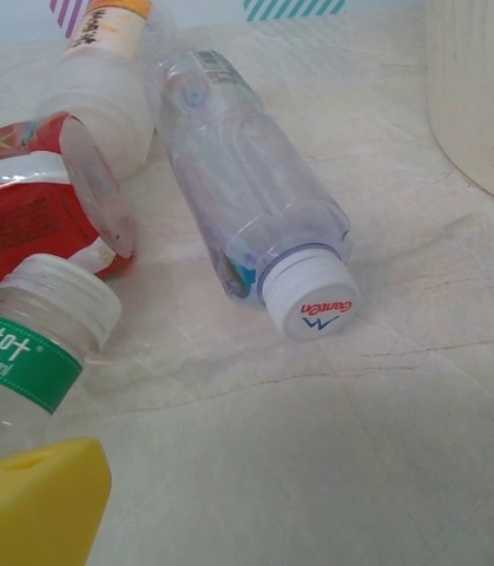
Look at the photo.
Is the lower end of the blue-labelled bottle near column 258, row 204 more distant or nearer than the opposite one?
Nearer
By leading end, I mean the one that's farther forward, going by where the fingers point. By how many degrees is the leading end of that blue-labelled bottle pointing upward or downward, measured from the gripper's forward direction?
26° upward
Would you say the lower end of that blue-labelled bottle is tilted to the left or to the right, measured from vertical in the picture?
To the right
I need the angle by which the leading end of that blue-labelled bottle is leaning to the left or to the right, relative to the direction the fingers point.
27° to the left
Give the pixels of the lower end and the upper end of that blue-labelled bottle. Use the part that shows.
column 328, row 335 and column 177, row 53
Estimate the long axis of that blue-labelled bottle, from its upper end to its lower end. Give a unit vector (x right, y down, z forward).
[0.31, 0.71, -0.63]
